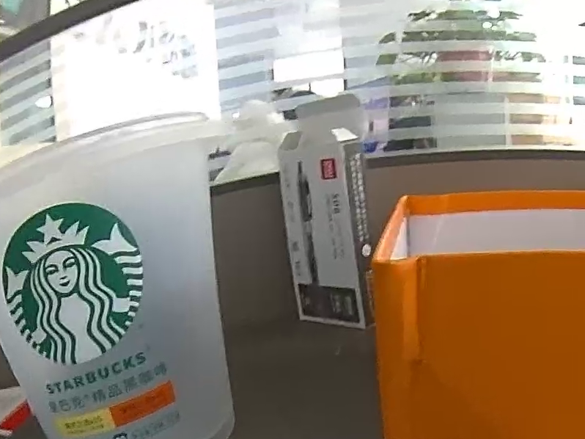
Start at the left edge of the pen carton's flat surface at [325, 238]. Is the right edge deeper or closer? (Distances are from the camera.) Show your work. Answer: Normal (right, down, forward): x=-0.73, y=0.23, z=-0.64
Result: Closer
